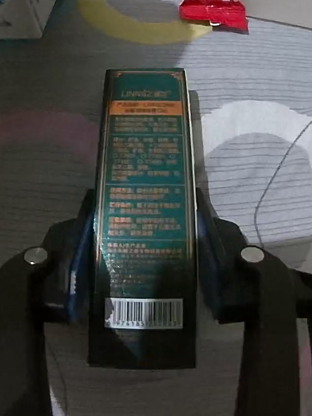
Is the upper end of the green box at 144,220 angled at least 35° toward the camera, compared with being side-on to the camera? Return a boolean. false
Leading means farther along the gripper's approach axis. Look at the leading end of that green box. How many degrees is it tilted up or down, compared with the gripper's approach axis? up by 44°
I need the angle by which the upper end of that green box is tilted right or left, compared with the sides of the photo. 0°
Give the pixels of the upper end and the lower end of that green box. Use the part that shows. 144,68 and 144,370
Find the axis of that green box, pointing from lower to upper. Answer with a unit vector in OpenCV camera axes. [-0.01, -0.96, 0.27]
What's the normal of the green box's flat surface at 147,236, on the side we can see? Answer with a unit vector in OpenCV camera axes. [0.06, -0.27, -0.96]
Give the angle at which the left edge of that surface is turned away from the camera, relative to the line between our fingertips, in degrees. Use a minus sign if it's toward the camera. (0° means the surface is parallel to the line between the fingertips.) -1
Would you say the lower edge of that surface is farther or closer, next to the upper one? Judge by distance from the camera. closer
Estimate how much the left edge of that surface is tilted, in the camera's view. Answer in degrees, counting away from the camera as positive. -2
